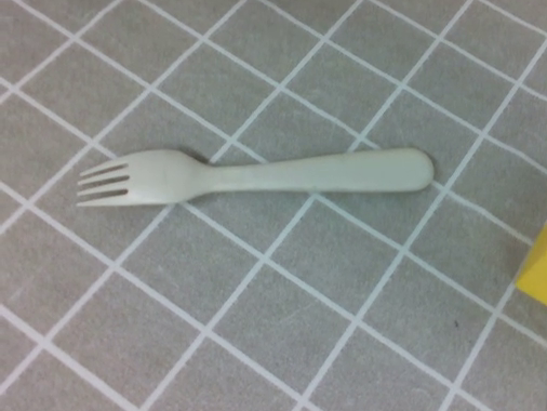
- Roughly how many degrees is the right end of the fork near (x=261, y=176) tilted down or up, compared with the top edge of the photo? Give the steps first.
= Ends: right (x=433, y=171); left (x=76, y=182)
Result: up by 2 degrees
